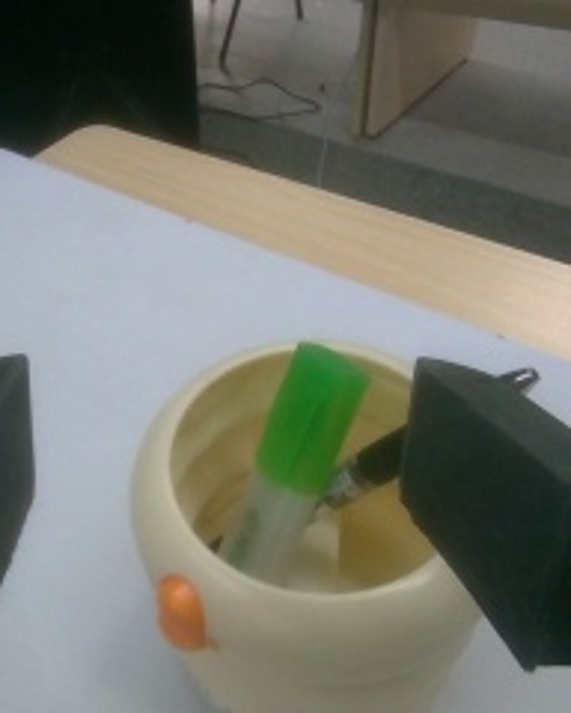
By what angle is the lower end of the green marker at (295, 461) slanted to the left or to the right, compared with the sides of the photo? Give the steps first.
Ends: lower (249, 573); upper (339, 351)
Result: 22° to the left
